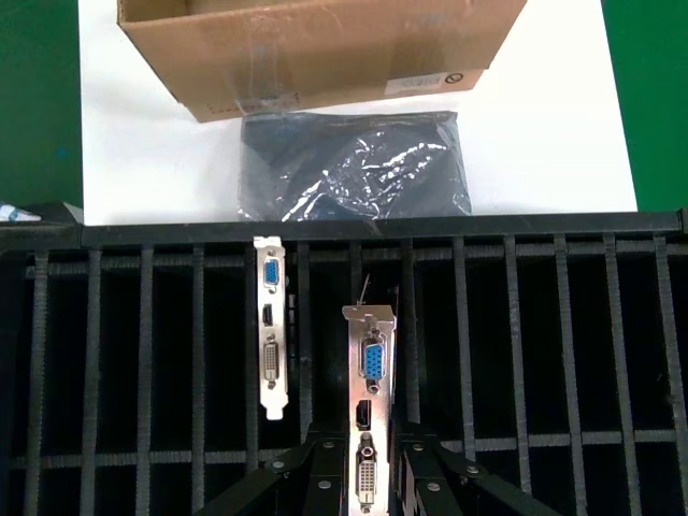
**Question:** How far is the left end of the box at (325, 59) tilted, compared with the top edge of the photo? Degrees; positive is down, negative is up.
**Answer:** 3

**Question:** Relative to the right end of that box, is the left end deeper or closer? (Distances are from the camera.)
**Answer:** closer

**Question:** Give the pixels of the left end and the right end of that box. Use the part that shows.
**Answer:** (129, 69) and (518, 51)

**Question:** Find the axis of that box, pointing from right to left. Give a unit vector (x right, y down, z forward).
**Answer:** (-0.98, 0.12, -0.14)

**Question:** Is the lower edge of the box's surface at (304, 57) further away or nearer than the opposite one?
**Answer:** further away

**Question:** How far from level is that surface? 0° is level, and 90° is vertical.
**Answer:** 90°

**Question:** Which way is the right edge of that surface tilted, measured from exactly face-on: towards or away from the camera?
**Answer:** away from the camera

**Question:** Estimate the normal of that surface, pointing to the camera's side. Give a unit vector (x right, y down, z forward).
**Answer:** (0.14, 0.98, -0.11)

